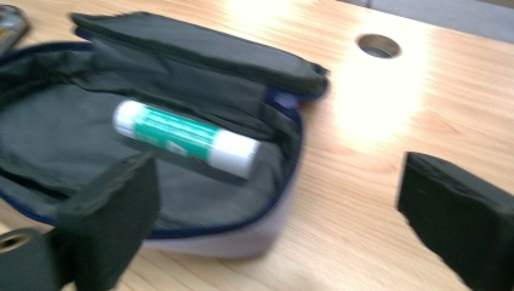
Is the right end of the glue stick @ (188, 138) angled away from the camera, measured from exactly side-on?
no
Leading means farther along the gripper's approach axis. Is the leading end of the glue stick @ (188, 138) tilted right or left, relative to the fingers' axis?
left
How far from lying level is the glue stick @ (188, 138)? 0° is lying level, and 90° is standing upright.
0 degrees
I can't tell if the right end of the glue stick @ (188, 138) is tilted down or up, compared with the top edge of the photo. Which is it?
down
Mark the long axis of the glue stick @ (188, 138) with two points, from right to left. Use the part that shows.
(254, 161) and (114, 112)
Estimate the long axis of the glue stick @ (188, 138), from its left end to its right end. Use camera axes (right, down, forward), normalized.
[0.93, 0.32, -0.19]
